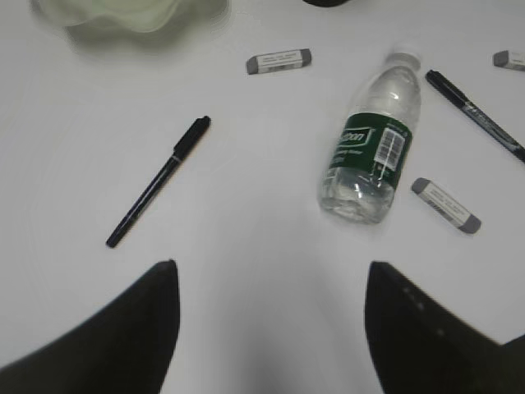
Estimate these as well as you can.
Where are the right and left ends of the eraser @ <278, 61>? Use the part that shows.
<311, 56> and <246, 67>
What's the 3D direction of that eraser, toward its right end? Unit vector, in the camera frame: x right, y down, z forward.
[0.97, -0.20, 0.12]
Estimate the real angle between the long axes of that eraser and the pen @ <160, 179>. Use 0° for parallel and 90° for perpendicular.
45 deg
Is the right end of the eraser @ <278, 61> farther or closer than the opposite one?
farther
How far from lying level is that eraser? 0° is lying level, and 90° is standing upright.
0 deg
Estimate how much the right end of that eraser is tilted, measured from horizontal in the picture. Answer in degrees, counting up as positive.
9
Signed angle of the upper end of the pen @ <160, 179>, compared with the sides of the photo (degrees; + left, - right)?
-37
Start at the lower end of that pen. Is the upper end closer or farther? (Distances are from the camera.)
farther
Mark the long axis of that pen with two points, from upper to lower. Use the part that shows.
<207, 116> and <108, 246>
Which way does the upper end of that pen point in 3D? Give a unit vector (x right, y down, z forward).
[0.53, -0.81, 0.24]
